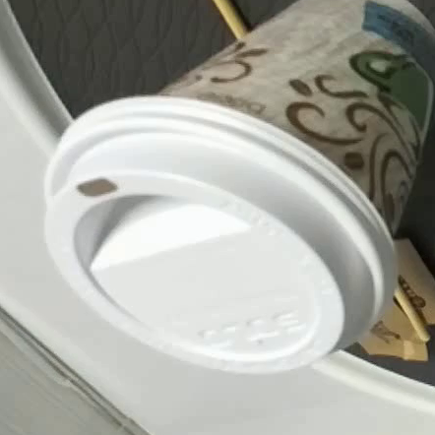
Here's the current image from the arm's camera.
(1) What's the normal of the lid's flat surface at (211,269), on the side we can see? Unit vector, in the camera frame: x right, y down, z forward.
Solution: [-0.44, 0.62, -0.65]
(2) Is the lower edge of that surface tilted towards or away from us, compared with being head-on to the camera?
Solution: away
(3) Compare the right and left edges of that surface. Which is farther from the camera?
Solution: the left edge
